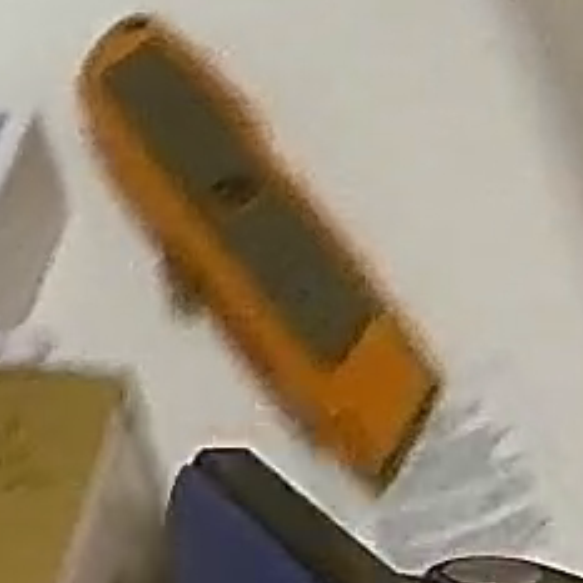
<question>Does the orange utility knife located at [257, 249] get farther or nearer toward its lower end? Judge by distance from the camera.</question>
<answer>Nearer.</answer>
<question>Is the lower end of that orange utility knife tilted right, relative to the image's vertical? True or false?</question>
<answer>True.</answer>
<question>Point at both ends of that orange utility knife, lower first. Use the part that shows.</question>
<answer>[409, 467] and [101, 33]</answer>
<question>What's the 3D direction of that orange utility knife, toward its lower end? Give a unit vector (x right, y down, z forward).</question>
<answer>(0.47, 0.66, -0.59)</answer>
